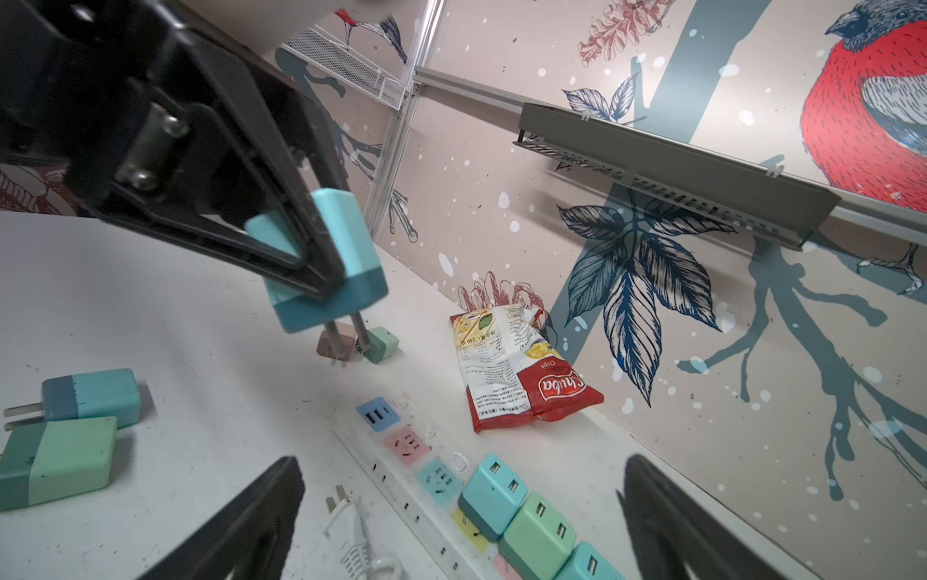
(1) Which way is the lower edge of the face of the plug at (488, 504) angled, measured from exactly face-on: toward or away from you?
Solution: away
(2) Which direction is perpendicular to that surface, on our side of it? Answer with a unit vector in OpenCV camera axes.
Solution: [-0.52, 0.08, -0.85]
